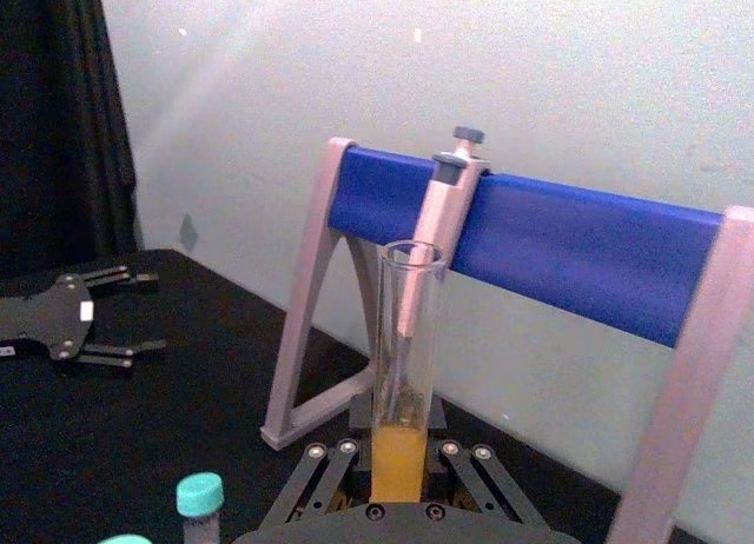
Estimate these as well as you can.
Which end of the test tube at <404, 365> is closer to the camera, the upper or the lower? The upper end.
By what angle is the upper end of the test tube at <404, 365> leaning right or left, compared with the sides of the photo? 4° right.
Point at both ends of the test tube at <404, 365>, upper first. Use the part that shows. <412, 241> and <395, 503>
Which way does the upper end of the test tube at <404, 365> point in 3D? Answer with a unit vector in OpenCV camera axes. (0.03, -0.90, -0.43)
